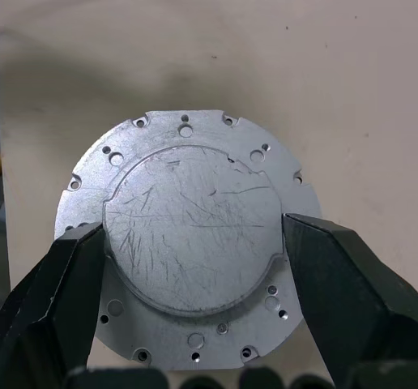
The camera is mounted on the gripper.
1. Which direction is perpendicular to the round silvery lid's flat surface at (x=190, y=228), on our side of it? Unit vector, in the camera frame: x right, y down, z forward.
x=0.15, y=-0.30, z=-0.94
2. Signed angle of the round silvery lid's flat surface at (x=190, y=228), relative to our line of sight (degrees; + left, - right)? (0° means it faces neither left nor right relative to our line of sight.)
-6
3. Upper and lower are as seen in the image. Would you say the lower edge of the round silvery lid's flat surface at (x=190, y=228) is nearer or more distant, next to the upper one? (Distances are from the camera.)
Nearer
